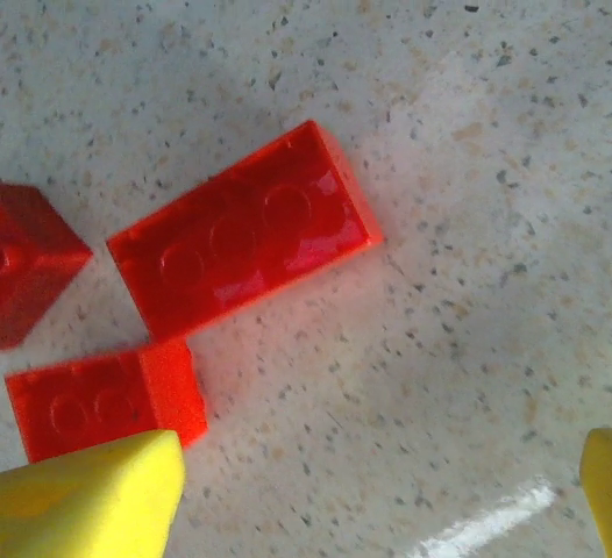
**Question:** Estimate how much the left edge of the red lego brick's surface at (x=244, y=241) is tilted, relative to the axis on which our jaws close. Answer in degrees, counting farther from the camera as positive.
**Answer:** 11

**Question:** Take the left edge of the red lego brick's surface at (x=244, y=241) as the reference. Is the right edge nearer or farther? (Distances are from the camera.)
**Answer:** nearer

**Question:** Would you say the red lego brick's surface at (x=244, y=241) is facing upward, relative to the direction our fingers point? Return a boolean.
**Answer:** true

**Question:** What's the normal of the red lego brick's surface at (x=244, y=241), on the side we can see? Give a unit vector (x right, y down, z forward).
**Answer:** [-0.35, 0.11, -0.93]

